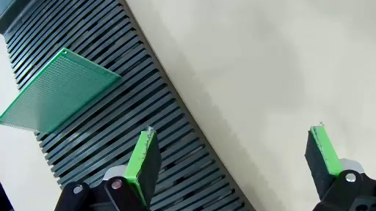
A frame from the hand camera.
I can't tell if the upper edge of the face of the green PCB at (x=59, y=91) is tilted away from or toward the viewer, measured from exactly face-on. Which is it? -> toward the viewer
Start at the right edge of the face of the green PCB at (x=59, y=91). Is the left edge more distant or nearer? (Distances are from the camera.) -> nearer
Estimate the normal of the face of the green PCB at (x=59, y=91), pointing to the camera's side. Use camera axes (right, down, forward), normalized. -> (0.44, 0.83, -0.34)
